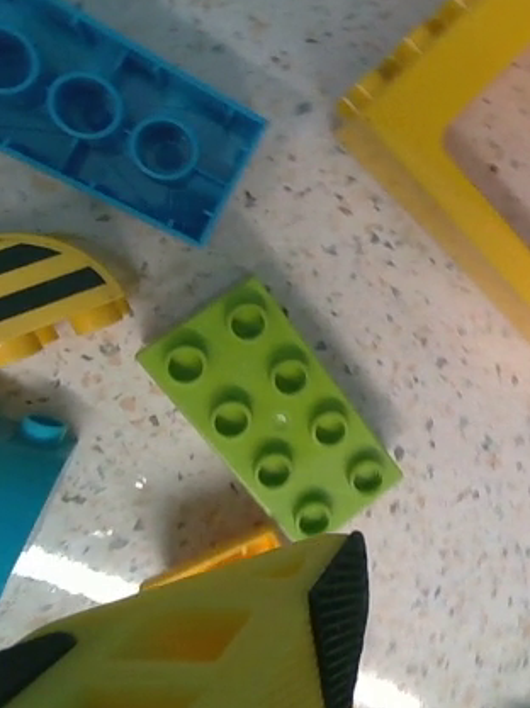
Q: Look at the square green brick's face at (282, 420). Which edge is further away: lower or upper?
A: lower
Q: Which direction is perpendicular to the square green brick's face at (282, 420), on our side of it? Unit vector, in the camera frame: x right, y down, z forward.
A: (0.10, 0.16, -0.98)
